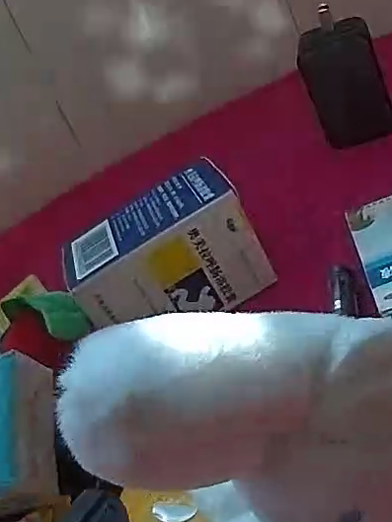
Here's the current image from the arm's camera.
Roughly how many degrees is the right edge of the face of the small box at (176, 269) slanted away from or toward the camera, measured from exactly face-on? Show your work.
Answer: Normal (right, down, forward): (0.23, 0.41, -0.88)
Result: Away by 13 degrees
